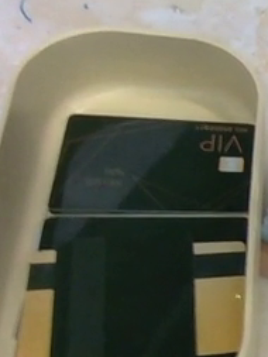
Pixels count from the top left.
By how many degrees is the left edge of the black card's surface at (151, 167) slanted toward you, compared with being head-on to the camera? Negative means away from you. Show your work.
Normal (right, down, forward): [-0.19, -0.52, -0.83]
Result: -12
